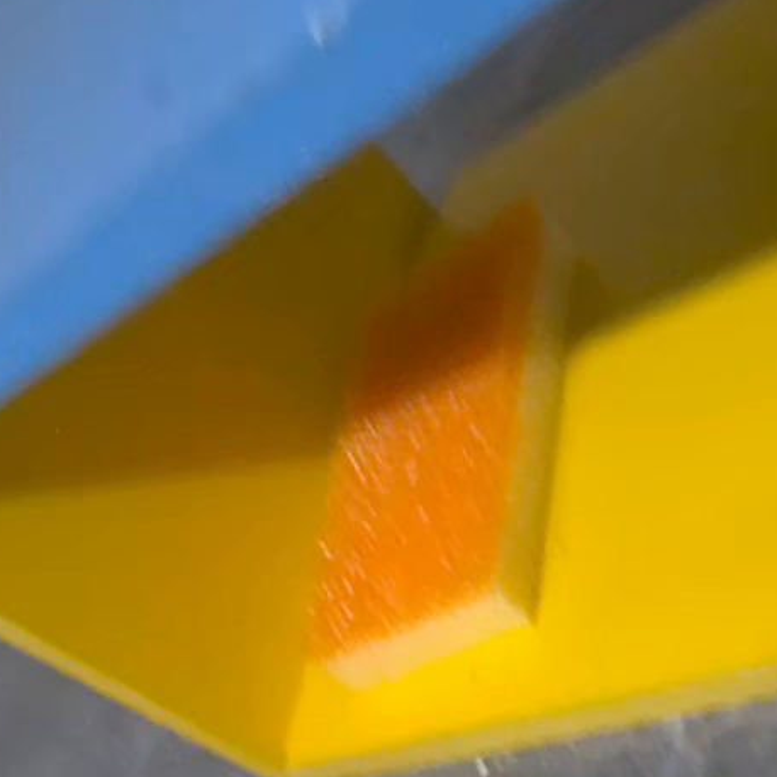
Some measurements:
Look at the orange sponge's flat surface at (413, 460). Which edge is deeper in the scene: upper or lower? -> the upper edge
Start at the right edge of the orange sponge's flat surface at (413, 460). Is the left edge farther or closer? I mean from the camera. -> farther
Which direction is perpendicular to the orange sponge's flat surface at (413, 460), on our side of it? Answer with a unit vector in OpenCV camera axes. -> x=-0.69, y=-0.56, z=-0.47
